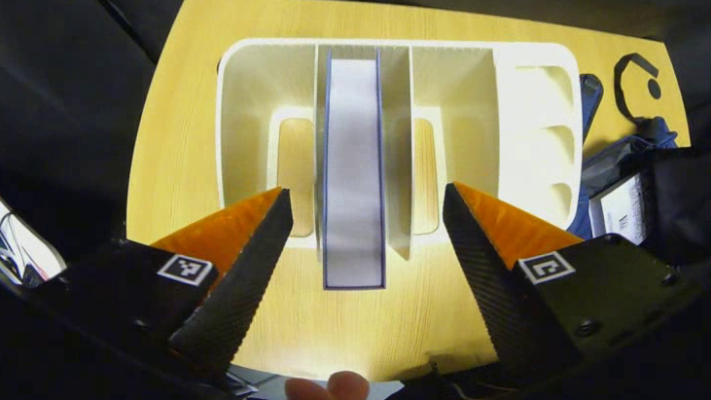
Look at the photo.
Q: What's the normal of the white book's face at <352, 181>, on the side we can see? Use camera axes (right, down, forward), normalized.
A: x=0.05, y=0.08, z=-1.00
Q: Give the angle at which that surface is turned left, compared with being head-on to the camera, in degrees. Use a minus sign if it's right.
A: -3
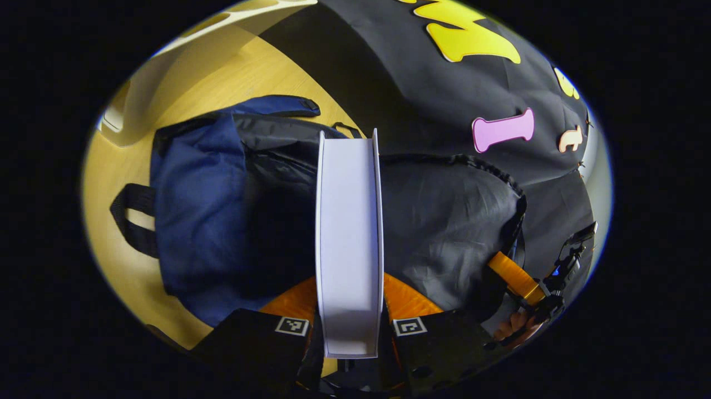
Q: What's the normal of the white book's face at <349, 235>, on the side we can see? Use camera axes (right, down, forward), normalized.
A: x=0.00, y=-0.25, z=-0.97
